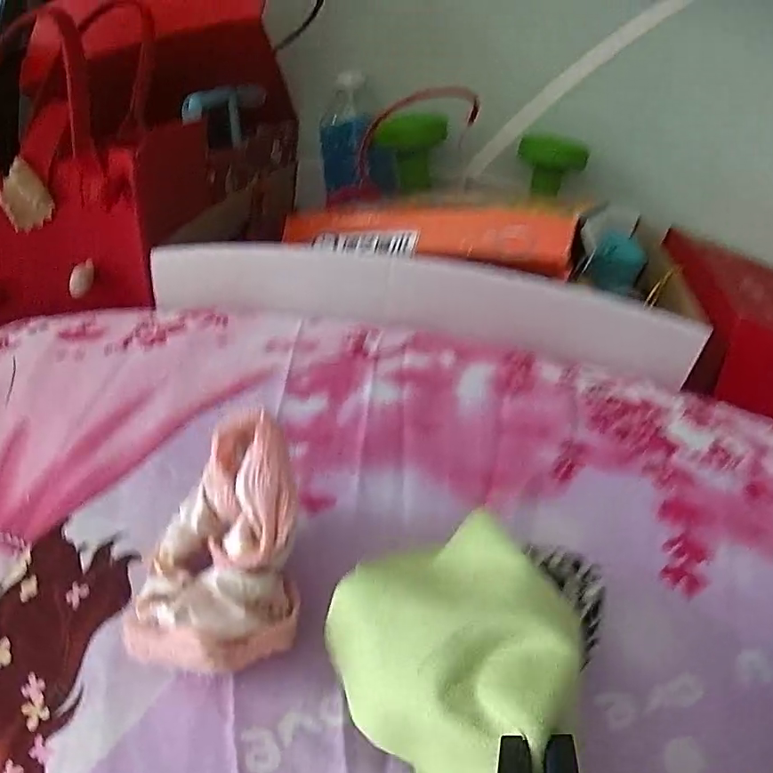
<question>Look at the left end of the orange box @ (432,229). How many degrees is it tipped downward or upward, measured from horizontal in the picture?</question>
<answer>2 deg upward</answer>
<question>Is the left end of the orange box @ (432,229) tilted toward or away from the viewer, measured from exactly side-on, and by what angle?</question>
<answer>26 deg away from the viewer</answer>
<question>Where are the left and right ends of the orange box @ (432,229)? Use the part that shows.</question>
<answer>(283,233) and (581,244)</answer>
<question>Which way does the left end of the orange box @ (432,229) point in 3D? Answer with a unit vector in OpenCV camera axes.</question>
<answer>[-0.89, -0.14, 0.44]</answer>
